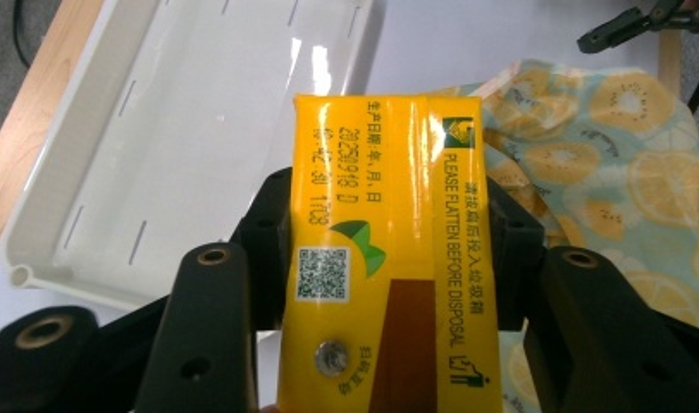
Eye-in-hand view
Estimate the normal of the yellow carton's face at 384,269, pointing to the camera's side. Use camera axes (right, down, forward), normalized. x=0.00, y=-0.27, z=-0.96
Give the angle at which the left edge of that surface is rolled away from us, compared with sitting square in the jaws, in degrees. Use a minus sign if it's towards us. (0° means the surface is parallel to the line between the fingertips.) 0
